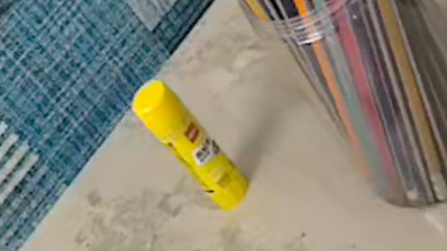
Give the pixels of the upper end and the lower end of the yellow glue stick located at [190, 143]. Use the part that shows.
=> [141, 87] and [240, 200]
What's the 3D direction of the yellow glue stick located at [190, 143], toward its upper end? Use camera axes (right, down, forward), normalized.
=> (-0.55, -0.62, -0.56)
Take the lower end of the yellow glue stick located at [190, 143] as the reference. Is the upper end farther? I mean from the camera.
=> no
